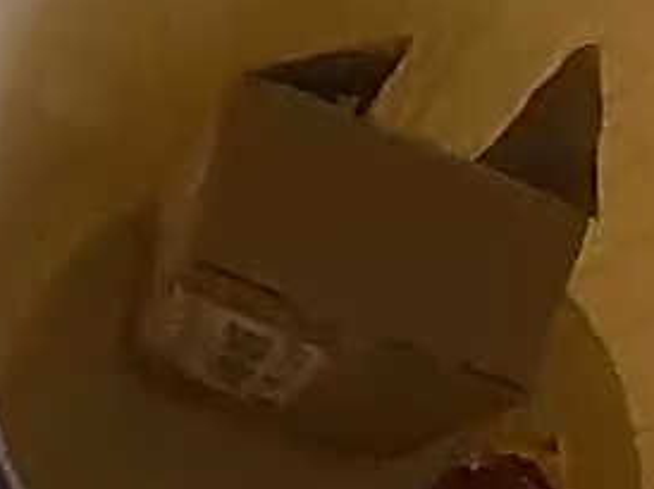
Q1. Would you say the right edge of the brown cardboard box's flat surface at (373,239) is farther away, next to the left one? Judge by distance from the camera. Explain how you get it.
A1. Normal (right, down, forward): x=0.22, y=-0.12, z=-0.97
Result: yes

